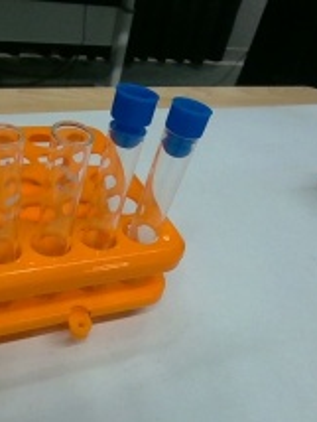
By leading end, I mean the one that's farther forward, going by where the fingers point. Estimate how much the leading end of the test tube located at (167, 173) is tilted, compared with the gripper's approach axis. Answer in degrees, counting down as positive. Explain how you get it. Ends: lower (141, 242); upper (194, 100)
Axis, upper to lower (right, down, forward): [-0.28, 0.74, 0.61]
Fingers: [-0.13, -0.24, 0.96]
Result: 63
